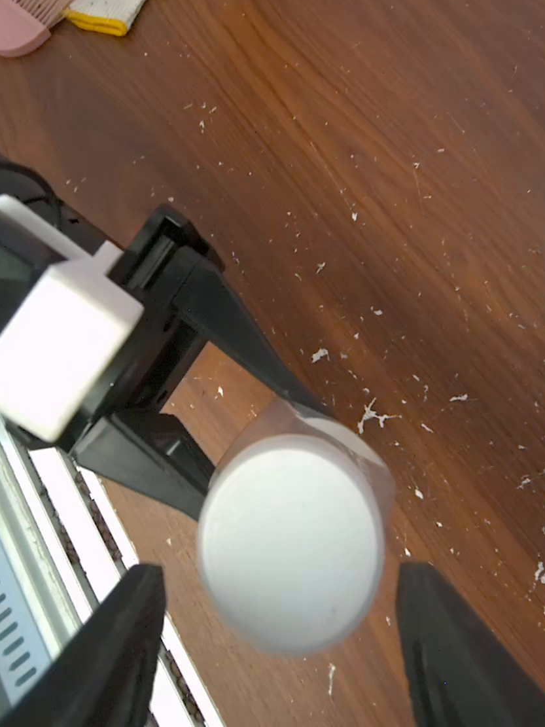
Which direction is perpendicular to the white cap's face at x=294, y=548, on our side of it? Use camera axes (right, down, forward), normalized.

x=-0.01, y=0.03, z=-1.00

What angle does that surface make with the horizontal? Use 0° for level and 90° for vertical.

15 deg

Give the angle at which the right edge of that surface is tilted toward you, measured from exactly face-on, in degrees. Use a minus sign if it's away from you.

-2

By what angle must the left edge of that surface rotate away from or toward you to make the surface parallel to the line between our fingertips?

turn it toward me by 2 deg

